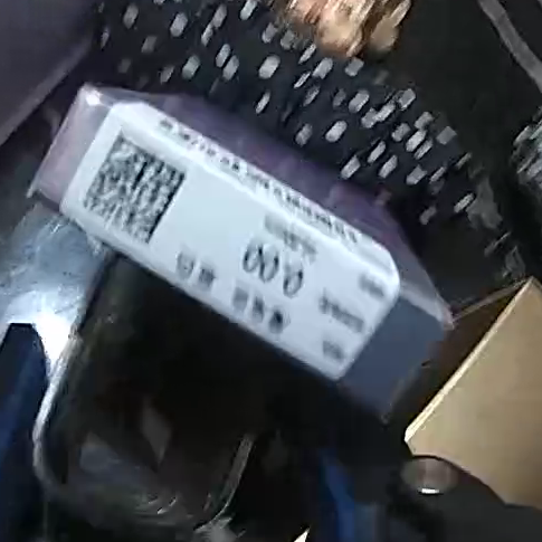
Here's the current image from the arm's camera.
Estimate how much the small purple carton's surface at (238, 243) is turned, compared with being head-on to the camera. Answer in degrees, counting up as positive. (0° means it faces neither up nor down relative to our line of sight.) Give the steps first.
Normal (right, down, forward): (-0.02, 0.22, -0.98)
Result: -10
